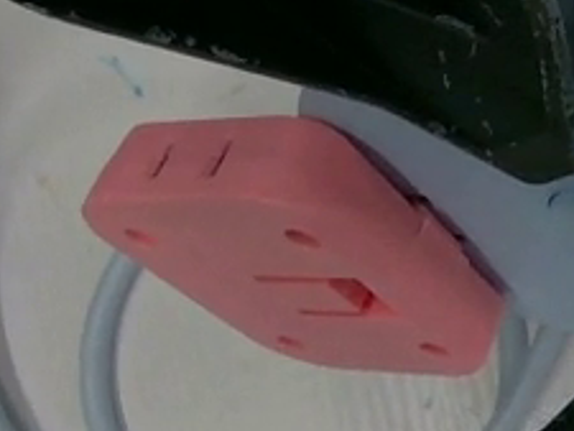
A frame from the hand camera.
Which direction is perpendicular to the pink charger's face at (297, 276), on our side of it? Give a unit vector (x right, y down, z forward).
[-0.29, 0.83, -0.48]

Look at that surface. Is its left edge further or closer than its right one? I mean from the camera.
Further

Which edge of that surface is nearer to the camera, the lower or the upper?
Upper

